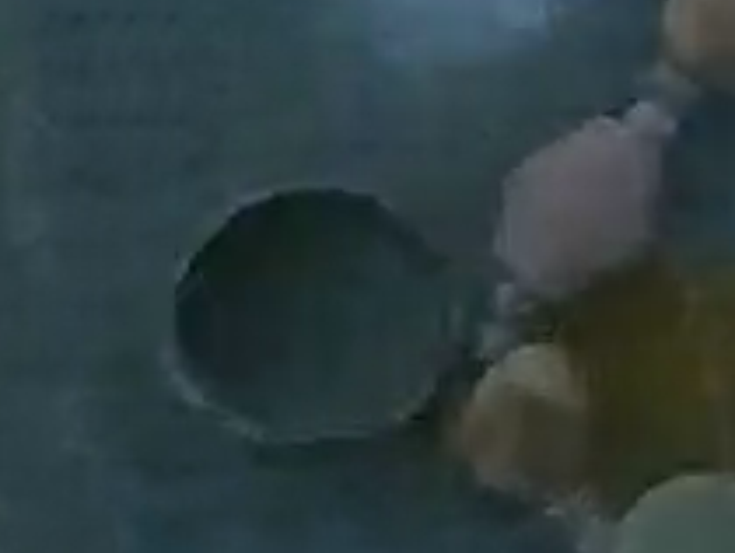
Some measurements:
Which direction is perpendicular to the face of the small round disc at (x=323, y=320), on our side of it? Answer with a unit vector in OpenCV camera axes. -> x=0.03, y=-0.07, z=-1.00
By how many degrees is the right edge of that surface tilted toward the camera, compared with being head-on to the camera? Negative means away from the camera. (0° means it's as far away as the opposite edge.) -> -1
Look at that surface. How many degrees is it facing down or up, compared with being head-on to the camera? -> Up by 3 deg.
